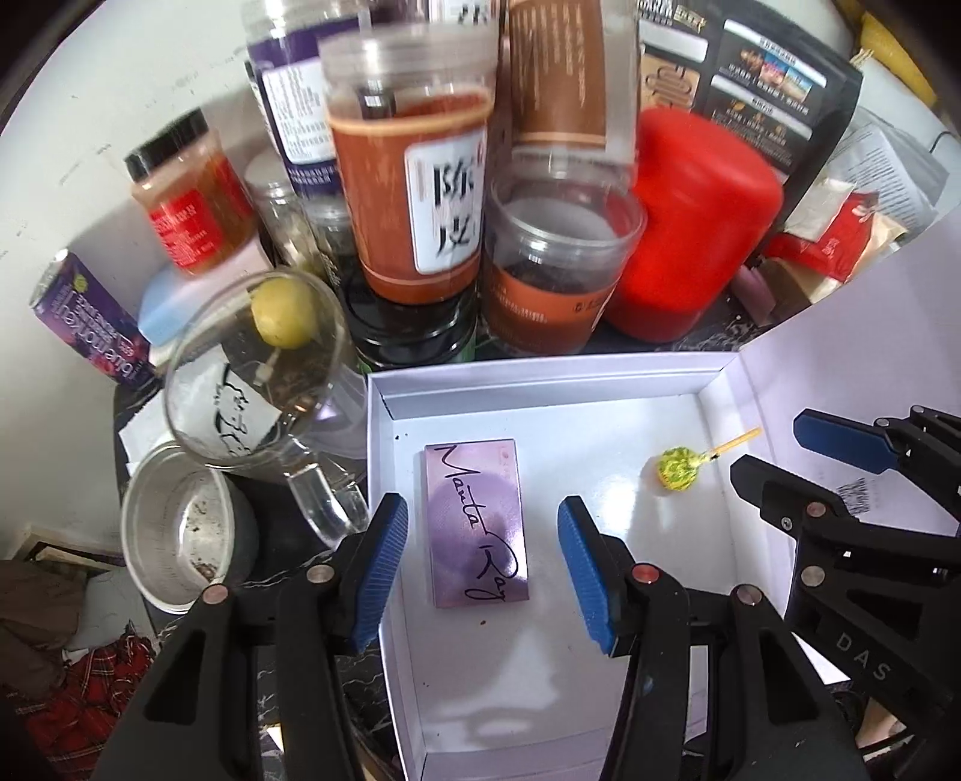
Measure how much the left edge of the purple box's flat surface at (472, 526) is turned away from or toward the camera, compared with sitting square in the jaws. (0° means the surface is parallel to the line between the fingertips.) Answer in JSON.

{"direction": "none", "degrees": 0}

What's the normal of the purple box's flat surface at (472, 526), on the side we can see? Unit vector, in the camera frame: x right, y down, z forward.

[0.01, -0.41, -0.91]

